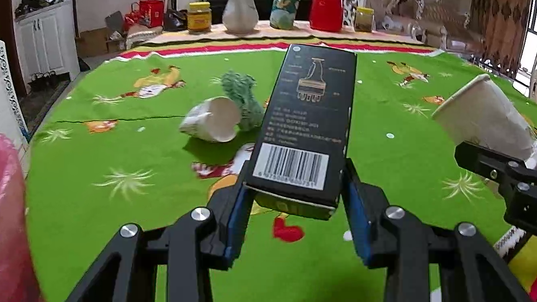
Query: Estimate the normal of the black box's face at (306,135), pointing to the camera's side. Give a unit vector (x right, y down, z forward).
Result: (-0.11, -0.37, -0.92)
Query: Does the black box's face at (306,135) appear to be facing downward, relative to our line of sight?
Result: No
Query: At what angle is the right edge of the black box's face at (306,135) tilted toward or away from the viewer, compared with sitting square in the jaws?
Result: 1° toward
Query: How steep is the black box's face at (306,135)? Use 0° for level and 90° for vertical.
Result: 30°
